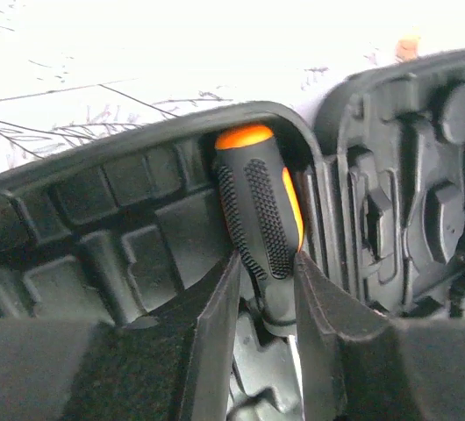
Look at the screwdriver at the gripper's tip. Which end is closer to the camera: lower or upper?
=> Upper
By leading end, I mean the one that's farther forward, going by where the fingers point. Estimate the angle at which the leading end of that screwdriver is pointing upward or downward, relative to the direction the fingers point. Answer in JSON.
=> {"direction": "up", "degrees": 67}
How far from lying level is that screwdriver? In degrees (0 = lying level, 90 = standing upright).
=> 4 degrees
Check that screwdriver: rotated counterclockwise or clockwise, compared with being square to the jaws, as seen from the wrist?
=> CCW
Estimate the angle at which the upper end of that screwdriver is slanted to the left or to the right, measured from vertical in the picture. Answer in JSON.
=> {"direction": "left", "degrees": 12}
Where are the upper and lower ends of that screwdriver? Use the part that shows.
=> 242,126 and 275,280
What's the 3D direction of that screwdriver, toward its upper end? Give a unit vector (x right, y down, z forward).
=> (-0.23, -0.88, -0.41)
